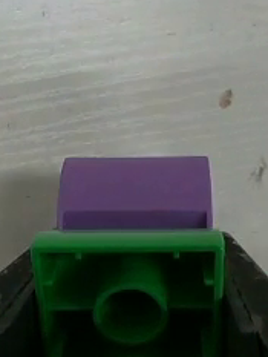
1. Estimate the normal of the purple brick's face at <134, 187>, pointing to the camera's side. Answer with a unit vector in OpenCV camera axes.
(-0.01, -0.63, -0.78)
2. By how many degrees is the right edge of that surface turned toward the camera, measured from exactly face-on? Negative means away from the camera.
1
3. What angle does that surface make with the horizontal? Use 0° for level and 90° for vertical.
55°
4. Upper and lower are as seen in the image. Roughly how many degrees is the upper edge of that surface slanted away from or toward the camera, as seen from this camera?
38° away
